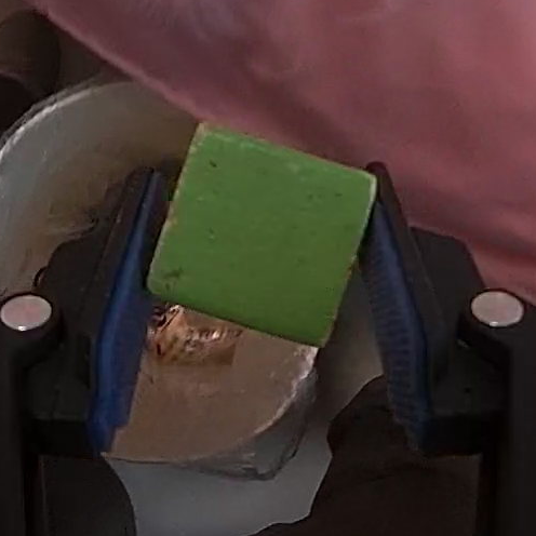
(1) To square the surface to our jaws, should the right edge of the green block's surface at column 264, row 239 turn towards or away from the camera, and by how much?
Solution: Turn it away from the camera by 1 deg.
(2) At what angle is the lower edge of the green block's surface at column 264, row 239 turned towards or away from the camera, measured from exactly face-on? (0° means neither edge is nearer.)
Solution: Away by 5 deg.
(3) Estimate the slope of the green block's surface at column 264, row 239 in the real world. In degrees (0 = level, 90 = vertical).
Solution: 5 deg.
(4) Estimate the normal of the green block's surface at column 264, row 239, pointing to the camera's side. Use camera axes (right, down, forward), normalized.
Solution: x=-0.01, y=0.13, z=-0.99
